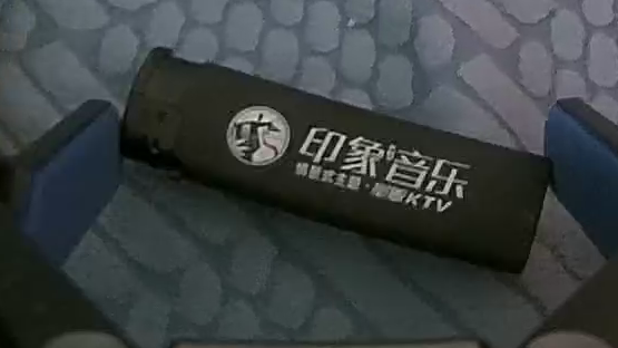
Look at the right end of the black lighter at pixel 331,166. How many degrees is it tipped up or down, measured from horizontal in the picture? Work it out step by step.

Ends: right 537,227; left 128,95
Result: Down by 18°

